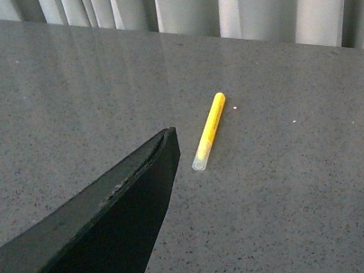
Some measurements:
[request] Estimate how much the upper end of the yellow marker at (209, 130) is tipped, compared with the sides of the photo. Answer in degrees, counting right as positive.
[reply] 17
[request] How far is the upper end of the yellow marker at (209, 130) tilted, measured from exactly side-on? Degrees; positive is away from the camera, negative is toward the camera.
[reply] 43
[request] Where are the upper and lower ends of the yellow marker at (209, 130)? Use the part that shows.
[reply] (221, 92) and (197, 170)
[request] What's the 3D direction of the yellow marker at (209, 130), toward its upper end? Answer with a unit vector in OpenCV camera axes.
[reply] x=0.26, y=-0.72, z=0.65
